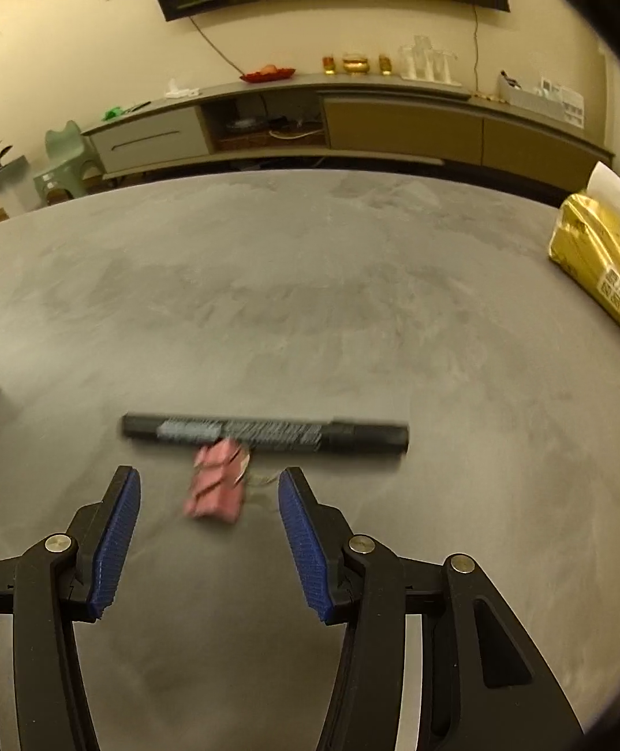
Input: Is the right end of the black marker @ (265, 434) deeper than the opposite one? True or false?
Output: False.
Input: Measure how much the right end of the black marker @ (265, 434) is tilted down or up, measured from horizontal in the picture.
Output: 3° down.
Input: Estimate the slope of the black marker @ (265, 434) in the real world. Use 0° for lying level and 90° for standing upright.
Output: 1°.
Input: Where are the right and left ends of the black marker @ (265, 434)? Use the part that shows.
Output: (409, 439) and (120, 424)
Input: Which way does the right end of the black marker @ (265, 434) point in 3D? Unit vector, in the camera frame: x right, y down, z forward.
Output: [1.00, 0.01, -0.08]
